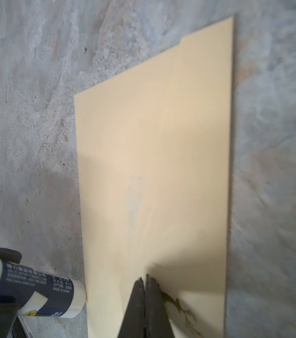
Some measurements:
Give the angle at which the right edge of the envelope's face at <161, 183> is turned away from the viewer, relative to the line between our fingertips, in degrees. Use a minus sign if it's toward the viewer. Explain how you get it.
Normal (right, down, forward): x=-0.67, y=0.05, z=-0.74
Line between the fingertips: x=1.00, y=0.00, z=0.02
Result: -43
